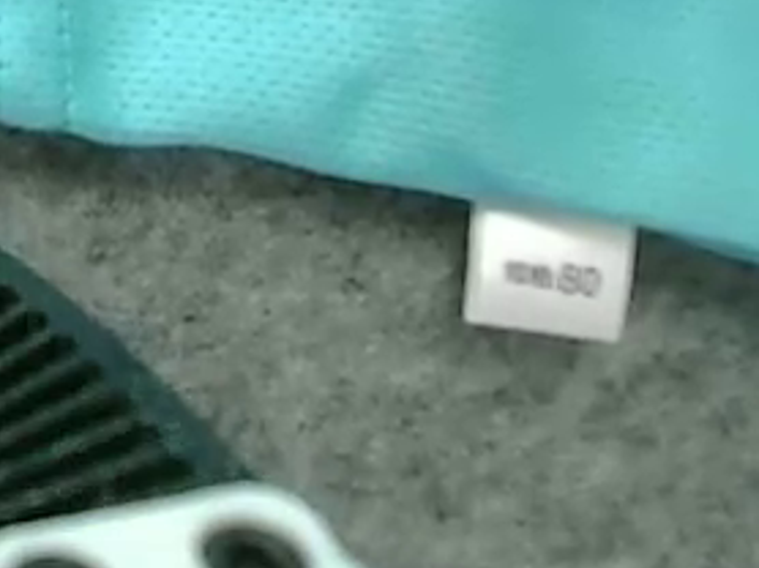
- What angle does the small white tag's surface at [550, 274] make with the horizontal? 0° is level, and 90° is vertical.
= 11°
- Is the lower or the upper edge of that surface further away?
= The lower edge
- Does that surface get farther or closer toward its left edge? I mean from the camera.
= Closer
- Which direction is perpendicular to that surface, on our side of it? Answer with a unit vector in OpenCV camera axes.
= [0.19, 0.45, -0.87]
